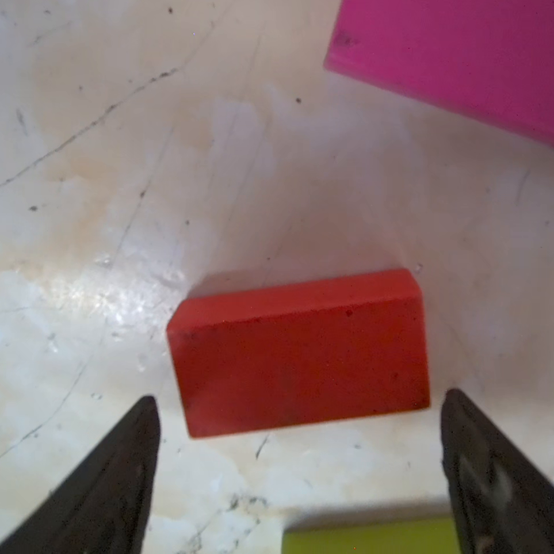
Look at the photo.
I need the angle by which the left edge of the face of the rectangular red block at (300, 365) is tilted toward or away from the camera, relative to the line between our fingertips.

Toward by 1°

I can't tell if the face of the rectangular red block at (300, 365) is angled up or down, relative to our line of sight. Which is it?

Down

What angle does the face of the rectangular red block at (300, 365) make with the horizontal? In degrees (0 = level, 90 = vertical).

1°

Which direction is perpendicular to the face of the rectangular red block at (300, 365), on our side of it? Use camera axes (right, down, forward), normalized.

[-0.03, 0.39, -0.92]

